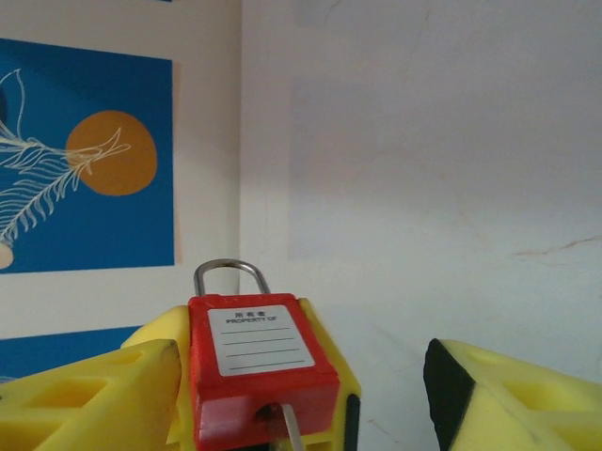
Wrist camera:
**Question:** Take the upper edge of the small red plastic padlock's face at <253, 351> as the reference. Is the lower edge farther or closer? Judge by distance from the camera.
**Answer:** closer

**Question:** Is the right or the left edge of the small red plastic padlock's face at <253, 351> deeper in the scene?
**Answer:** right

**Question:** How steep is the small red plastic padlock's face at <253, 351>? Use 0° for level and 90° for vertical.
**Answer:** 88°

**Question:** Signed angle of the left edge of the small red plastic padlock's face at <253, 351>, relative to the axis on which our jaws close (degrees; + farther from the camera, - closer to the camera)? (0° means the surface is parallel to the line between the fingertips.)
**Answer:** -9

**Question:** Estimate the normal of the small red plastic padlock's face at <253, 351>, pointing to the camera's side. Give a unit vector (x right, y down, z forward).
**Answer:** x=0.16, y=-0.92, z=-0.35

